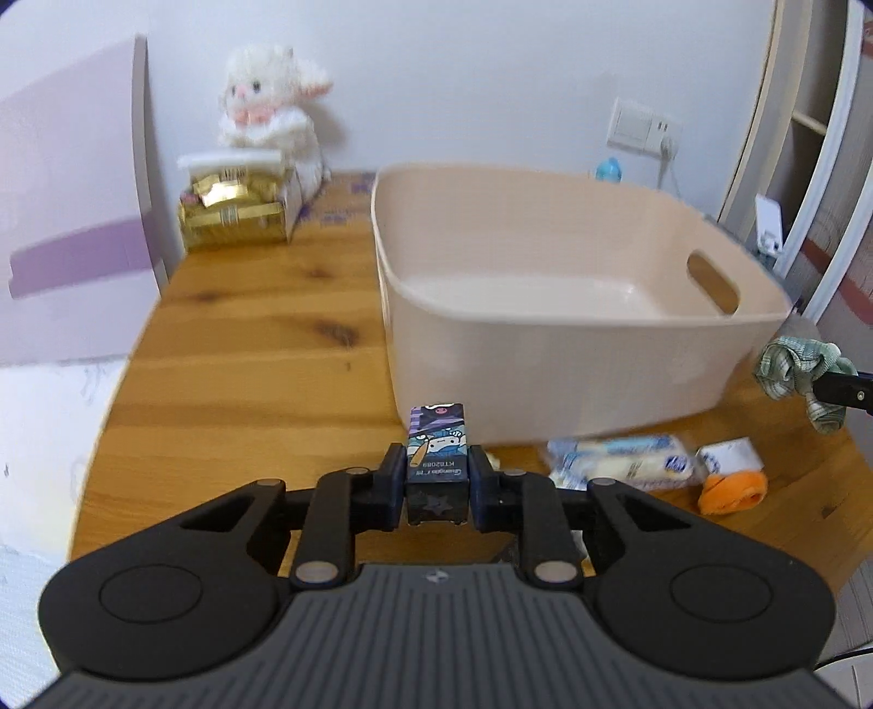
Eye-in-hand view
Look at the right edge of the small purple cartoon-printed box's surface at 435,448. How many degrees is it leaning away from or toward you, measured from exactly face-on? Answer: 4° toward
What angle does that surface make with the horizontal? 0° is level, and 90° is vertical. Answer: 18°
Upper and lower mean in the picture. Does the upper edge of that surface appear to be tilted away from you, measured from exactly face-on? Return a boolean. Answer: true
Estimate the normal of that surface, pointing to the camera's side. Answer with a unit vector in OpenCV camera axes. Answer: (-0.04, -0.88, -0.47)
